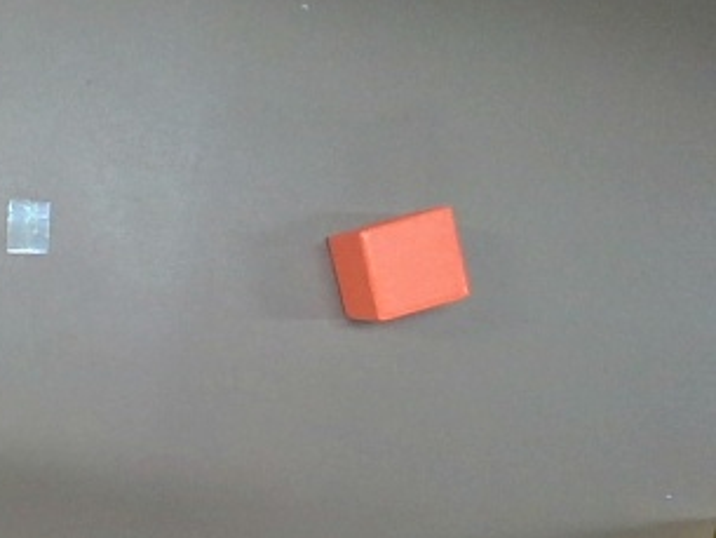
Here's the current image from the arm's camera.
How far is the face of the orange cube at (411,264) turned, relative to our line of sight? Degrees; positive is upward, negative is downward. 1
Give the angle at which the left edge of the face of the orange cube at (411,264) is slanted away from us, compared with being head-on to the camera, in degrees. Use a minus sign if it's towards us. -26
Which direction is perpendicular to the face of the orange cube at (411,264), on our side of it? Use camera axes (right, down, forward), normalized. x=0.39, y=-0.02, z=-0.92
